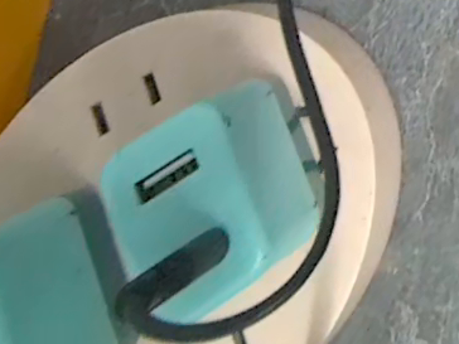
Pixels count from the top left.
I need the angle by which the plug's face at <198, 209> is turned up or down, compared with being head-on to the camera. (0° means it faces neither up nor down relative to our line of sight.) 6° down.
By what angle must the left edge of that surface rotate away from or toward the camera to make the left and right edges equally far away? Turn it 22° toward the camera.
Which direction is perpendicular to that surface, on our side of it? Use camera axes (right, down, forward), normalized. (-0.36, 0.07, -0.93)
